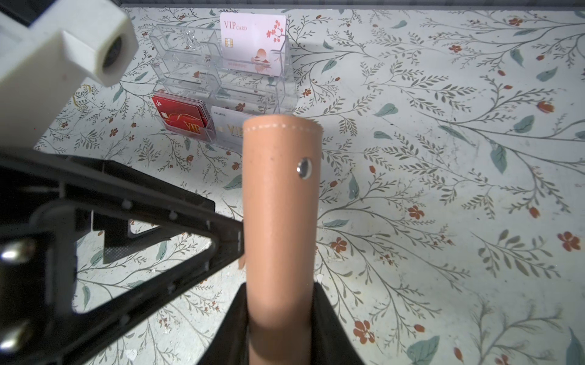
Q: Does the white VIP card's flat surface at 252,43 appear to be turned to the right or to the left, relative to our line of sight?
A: left
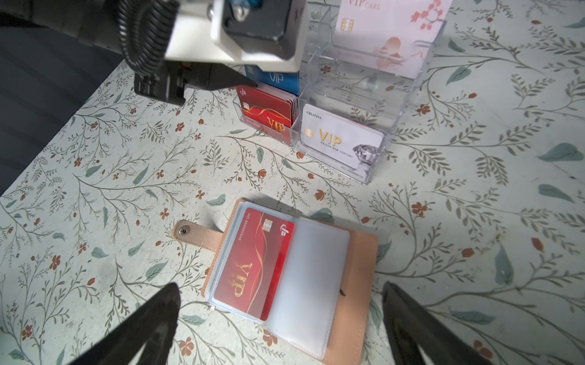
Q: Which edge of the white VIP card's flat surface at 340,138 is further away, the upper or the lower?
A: lower
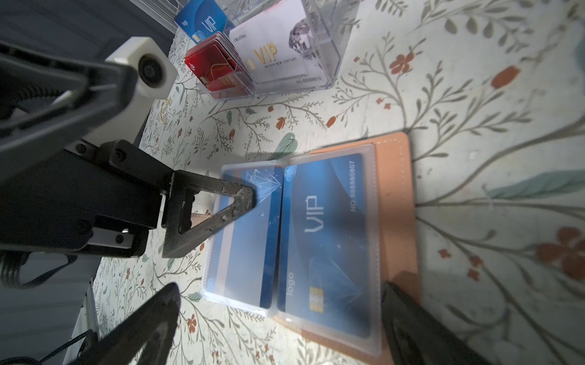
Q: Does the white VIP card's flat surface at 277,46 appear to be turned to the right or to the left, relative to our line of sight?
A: left
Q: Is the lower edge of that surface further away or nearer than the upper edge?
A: further away
